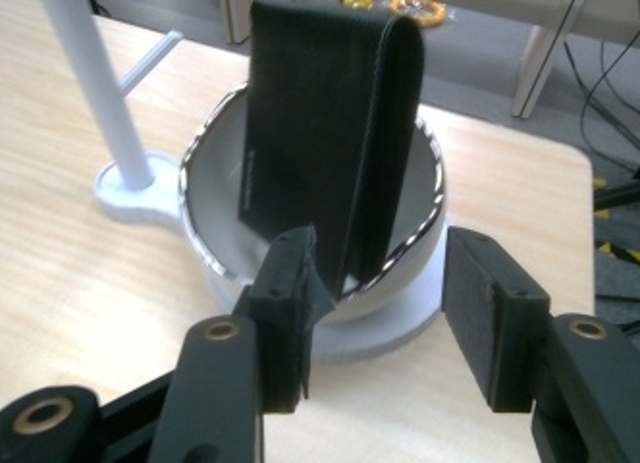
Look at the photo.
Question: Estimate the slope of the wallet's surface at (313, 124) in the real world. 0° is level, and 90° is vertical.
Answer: 68 degrees

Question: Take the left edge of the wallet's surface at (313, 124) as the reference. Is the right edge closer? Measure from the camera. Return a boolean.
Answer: True

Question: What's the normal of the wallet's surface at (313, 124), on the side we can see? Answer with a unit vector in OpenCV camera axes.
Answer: x=-0.72, y=0.19, z=-0.67

